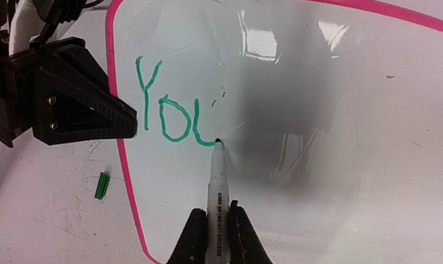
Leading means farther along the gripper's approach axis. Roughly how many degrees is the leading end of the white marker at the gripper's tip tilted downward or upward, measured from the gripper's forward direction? down by 4 degrees
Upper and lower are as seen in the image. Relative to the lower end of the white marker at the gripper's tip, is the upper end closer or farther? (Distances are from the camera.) farther
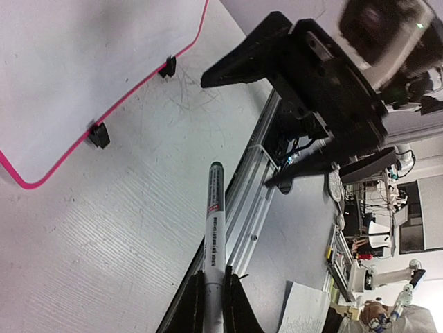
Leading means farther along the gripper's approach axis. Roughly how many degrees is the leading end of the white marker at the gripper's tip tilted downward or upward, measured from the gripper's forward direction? up by 7 degrees
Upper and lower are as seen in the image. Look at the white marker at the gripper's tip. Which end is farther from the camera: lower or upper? upper
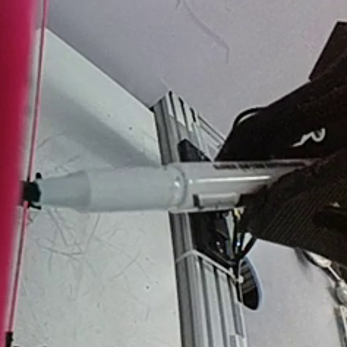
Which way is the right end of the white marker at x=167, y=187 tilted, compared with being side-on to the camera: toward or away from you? away
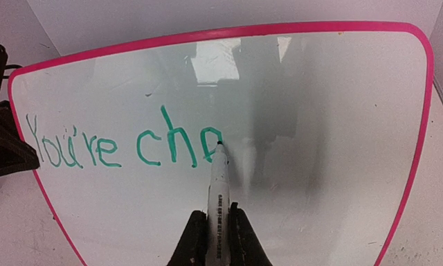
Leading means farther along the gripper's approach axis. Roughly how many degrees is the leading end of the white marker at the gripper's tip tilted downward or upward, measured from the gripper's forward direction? down by 10 degrees
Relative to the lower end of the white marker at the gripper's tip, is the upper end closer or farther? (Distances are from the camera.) farther
